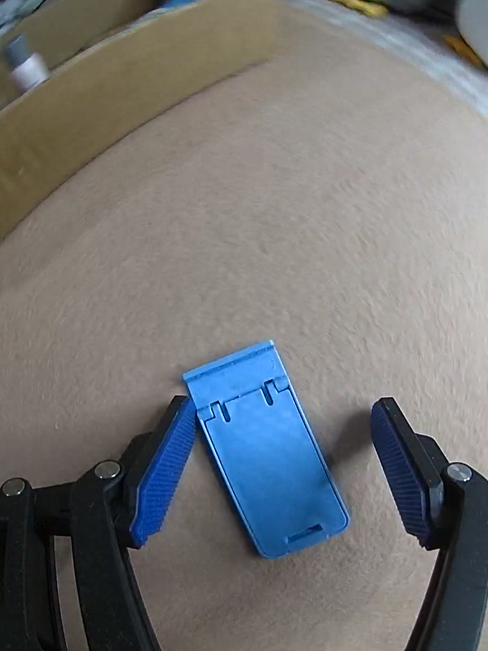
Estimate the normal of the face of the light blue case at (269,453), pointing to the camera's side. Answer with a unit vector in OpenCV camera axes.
(-0.07, -0.25, -0.97)
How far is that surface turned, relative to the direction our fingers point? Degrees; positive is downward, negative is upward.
-31
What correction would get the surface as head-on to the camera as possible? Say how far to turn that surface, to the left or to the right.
0°
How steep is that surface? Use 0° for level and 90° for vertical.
0°
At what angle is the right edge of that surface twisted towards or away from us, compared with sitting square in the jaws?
Away from us by 2°
